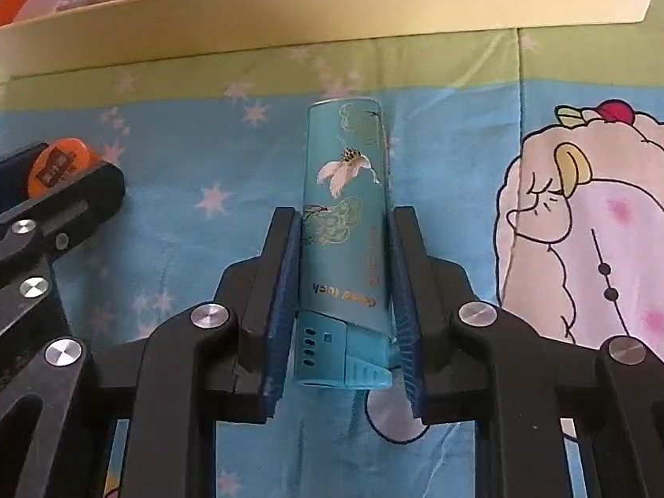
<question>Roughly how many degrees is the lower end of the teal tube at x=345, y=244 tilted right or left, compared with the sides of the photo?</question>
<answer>0 deg</answer>
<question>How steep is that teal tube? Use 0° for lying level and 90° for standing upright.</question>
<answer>0 deg</answer>
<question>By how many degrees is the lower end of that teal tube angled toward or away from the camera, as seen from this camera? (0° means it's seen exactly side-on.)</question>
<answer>toward by 25 deg</answer>
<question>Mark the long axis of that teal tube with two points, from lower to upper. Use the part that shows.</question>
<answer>x=346, y=389 and x=344, y=98</answer>
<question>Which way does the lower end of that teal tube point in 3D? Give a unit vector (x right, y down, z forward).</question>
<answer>[-0.01, 0.93, -0.38]</answer>
